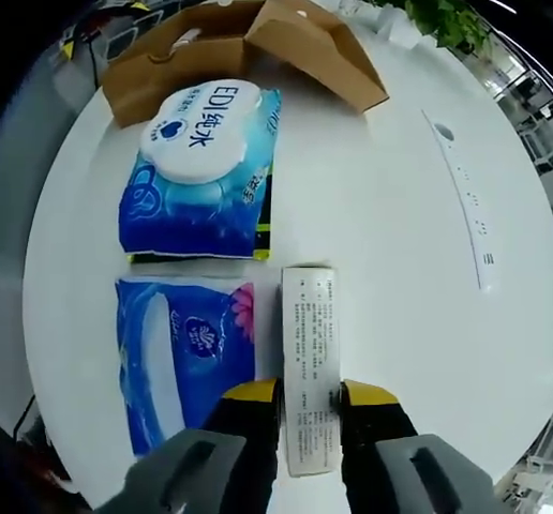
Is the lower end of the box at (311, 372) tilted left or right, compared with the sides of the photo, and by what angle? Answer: 0°
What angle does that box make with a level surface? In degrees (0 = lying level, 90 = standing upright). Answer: 4°
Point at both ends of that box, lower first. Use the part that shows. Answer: (311, 476) and (311, 267)
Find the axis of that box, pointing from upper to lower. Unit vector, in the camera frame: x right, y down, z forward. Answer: [-0.04, 0.95, -0.32]
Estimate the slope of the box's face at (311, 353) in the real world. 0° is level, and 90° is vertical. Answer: 9°
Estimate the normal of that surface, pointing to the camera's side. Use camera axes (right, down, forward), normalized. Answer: [-0.07, -0.32, -0.95]
